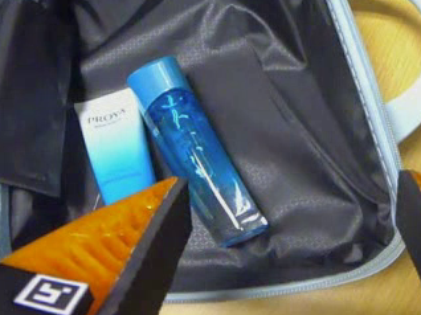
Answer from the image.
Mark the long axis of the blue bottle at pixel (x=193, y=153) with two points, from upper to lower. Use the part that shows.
(x=147, y=63) and (x=245, y=239)

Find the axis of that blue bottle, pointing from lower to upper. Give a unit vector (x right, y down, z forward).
x=-0.43, y=-0.88, z=0.18

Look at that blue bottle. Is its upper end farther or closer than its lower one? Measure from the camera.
farther

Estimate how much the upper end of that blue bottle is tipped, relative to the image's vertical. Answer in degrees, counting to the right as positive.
-29

